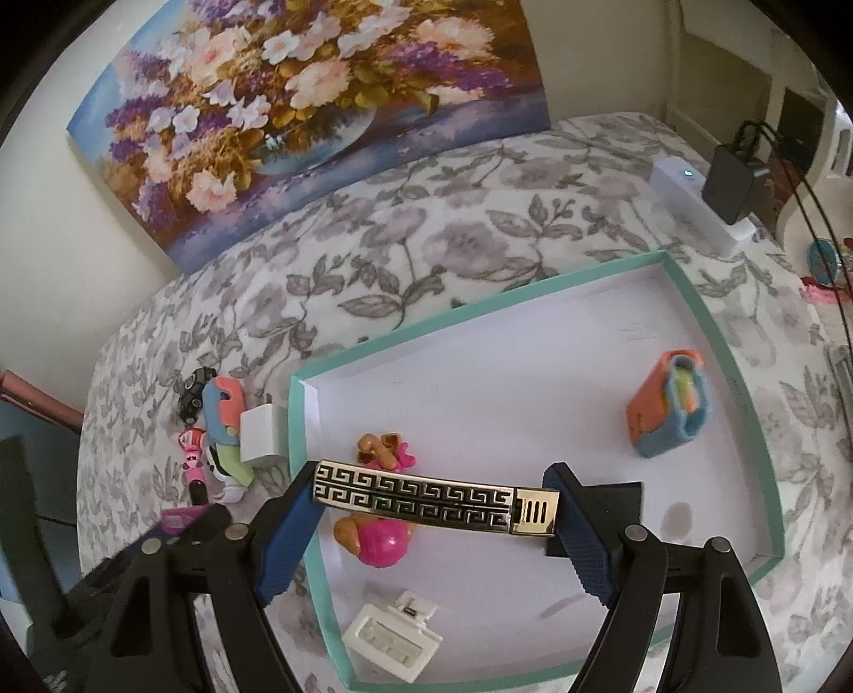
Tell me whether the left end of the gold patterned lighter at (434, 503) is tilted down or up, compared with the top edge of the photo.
up
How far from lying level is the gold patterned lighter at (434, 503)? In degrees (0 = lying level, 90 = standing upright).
14 deg
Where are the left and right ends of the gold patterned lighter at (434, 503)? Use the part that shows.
(312, 479) and (558, 514)
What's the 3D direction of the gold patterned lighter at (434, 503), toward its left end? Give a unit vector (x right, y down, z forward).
x=-0.99, y=-0.11, z=0.12
